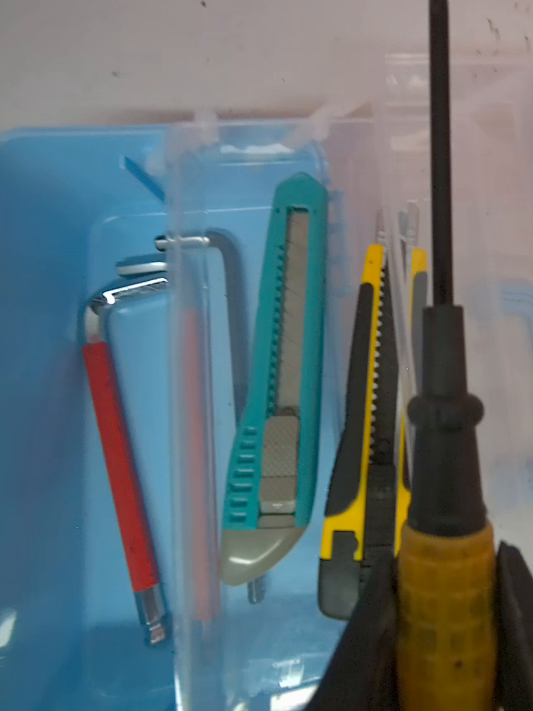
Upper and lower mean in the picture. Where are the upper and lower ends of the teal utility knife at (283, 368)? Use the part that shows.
(303, 173) and (262, 583)
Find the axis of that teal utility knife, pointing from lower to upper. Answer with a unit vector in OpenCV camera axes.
[0.09, -0.98, 0.17]
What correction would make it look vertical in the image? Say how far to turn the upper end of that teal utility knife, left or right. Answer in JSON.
{"turn": "left", "degrees": 6}
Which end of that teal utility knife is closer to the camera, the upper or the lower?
Lower
